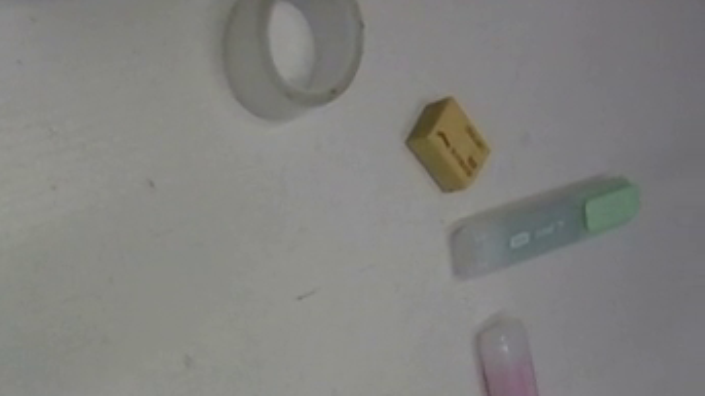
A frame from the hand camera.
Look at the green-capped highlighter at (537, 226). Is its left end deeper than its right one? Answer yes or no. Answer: No
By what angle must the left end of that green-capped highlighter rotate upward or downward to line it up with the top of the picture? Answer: Turn it up by 19°
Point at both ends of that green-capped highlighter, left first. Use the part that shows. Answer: (448, 256) and (637, 192)
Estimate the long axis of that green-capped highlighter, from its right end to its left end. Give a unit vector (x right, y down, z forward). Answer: [-0.68, 0.15, -0.72]
